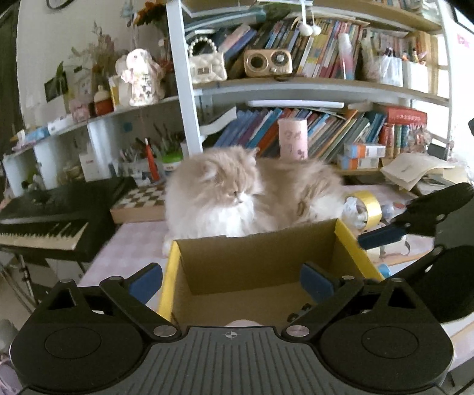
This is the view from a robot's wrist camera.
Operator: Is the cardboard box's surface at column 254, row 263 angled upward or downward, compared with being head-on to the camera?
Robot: down
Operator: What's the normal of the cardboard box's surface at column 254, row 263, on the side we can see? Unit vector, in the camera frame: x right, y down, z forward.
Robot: x=0.07, y=0.37, z=-0.93
